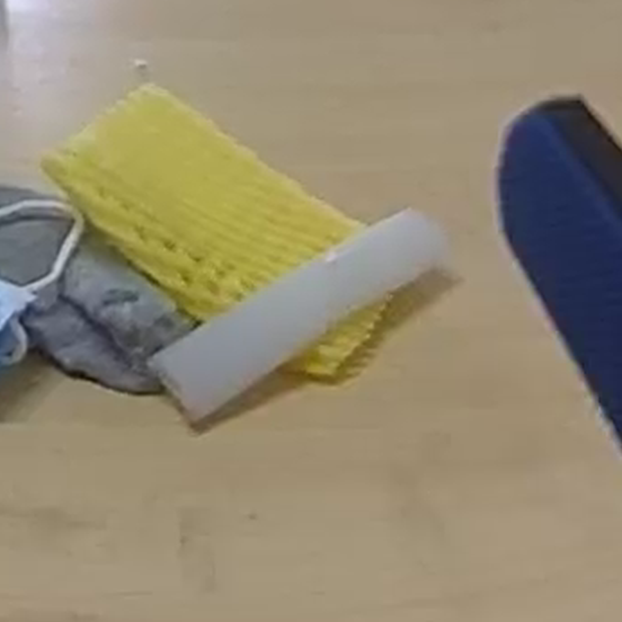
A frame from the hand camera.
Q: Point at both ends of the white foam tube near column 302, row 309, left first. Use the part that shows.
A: column 166, row 391 and column 434, row 221
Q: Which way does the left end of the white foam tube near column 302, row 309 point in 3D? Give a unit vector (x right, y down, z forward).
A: [-0.71, 0.46, -0.53]
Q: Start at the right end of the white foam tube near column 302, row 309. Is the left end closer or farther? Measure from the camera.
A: Closer
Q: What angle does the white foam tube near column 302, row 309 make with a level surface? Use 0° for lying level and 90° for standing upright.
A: 5°
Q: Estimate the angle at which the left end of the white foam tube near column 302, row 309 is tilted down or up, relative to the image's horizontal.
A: Down by 33°
